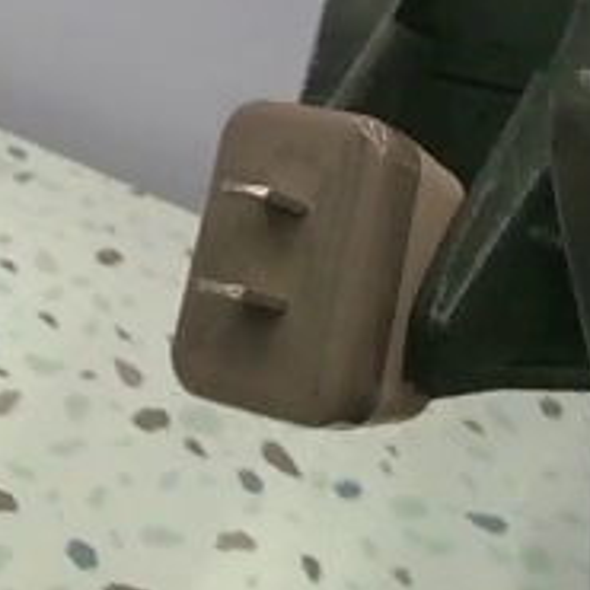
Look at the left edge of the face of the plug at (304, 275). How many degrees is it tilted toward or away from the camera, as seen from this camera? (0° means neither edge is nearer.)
away from the camera by 9°

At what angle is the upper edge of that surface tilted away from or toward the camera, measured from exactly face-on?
away from the camera by 1°

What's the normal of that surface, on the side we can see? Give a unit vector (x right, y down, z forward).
(-0.17, -0.01, -0.99)

